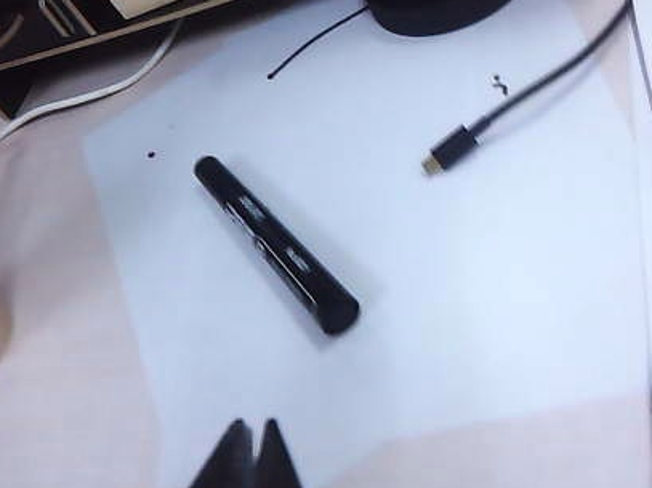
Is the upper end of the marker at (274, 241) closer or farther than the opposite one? farther
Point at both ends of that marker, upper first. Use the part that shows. (201, 159) and (349, 326)
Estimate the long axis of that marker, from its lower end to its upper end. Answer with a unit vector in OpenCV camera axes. (-0.50, -0.50, 0.70)
